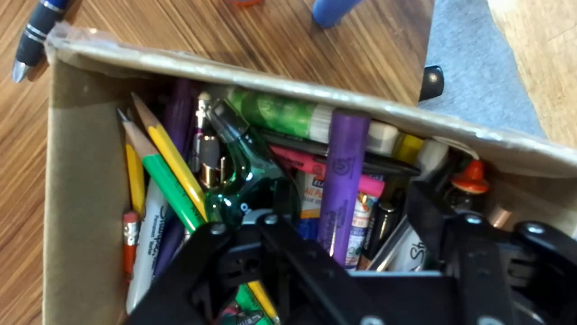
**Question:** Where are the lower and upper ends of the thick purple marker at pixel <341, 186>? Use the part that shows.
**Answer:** <328, 263> and <353, 110>

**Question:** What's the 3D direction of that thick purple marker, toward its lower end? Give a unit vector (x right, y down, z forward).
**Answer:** (-0.10, 0.94, 0.32)

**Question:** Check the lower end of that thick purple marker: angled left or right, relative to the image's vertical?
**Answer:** Left

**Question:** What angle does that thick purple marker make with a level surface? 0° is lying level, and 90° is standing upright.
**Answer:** 2 degrees

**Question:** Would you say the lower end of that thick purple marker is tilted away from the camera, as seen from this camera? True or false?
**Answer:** True

